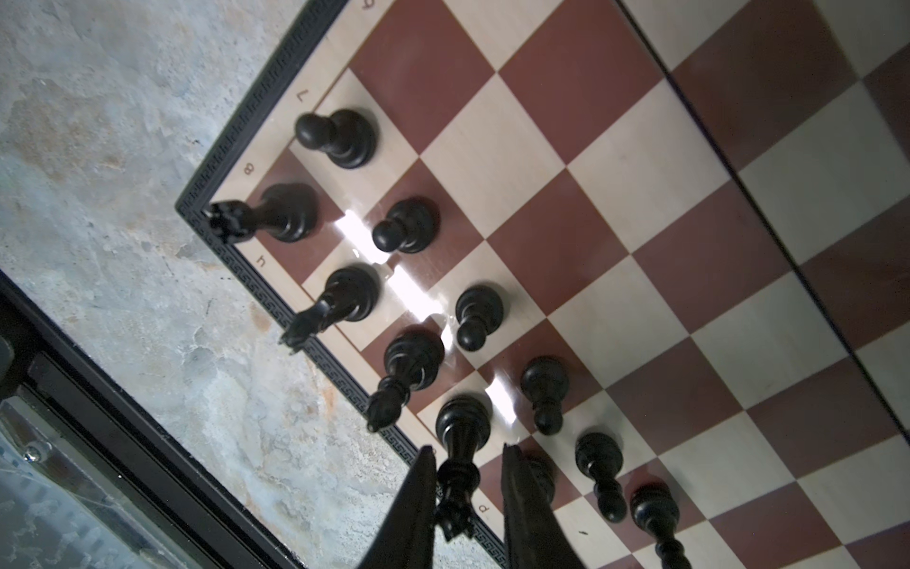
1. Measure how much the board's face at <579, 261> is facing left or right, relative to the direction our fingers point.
Left by 9 degrees.
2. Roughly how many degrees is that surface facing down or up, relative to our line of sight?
Down by 13 degrees.
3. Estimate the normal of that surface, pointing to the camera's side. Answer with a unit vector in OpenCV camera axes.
x=-0.19, y=0.29, z=-0.94
